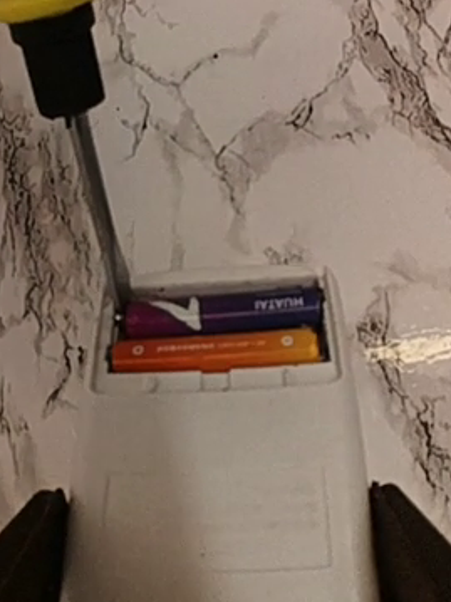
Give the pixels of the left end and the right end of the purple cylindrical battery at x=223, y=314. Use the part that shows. x=124, y=320 and x=322, y=307
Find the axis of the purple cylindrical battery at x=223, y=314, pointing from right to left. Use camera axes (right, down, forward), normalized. x=-0.99, y=0.07, z=0.07
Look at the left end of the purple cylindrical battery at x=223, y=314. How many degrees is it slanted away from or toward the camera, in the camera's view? 5 deg away
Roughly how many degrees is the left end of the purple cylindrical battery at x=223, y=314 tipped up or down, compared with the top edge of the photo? 4 deg down
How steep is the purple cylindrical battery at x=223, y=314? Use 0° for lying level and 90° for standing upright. 11 deg
